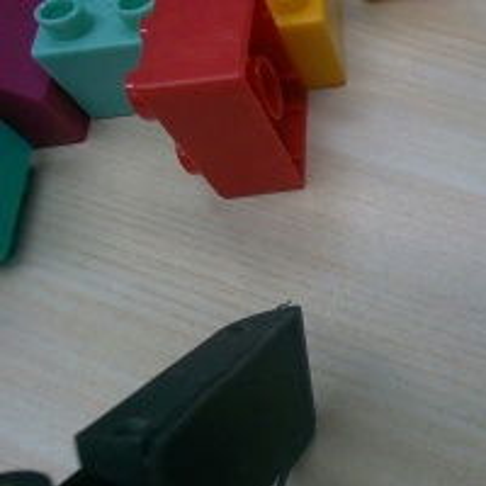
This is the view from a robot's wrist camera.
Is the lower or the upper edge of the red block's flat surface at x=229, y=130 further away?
the lower edge
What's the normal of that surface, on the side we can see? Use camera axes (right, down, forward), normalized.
x=-0.03, y=0.83, z=-0.56
